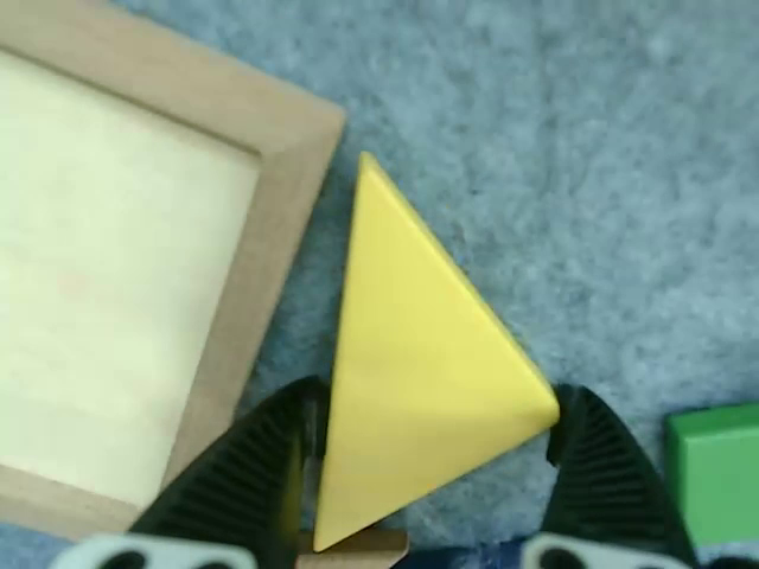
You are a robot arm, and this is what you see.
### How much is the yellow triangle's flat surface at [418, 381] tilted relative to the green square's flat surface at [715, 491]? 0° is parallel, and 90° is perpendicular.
3 degrees.

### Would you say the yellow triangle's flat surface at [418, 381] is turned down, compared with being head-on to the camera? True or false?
True.

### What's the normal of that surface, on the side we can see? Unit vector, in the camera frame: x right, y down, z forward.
x=-0.01, y=0.43, z=-0.90

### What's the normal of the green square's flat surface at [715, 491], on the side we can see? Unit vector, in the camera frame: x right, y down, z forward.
x=-0.05, y=0.43, z=-0.90

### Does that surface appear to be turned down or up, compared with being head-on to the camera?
Down.

